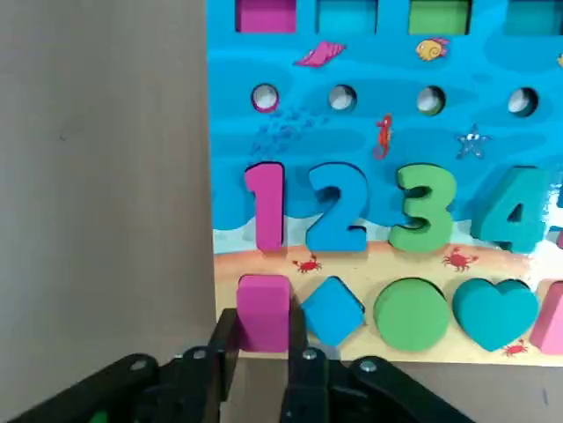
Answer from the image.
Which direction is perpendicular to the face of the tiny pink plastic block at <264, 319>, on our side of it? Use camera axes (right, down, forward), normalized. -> (-0.02, 0.13, -0.99)
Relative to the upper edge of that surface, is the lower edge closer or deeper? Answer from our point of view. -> deeper
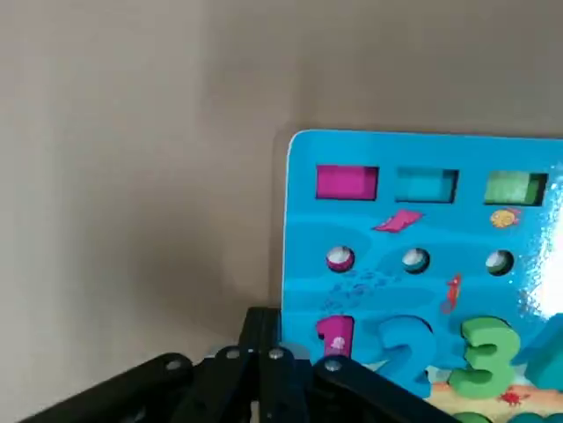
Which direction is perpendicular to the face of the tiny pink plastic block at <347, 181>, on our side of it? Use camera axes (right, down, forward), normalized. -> (0.02, 0.26, -0.97)
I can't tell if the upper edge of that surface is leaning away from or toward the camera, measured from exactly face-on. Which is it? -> toward the camera
